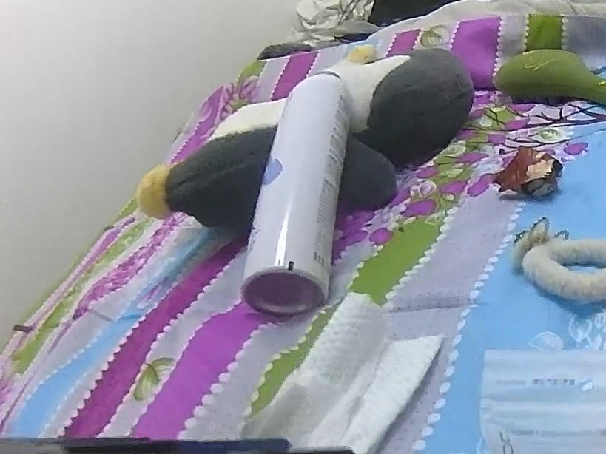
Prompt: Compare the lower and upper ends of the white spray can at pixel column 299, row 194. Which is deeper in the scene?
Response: The upper end.

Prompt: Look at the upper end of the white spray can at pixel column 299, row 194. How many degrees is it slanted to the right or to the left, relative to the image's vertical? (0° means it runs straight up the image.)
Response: 11° to the right.

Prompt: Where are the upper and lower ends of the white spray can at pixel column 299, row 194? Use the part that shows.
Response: column 329, row 72 and column 280, row 318

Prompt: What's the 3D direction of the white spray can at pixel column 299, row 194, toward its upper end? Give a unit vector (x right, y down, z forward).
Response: (0.10, -0.78, 0.62)

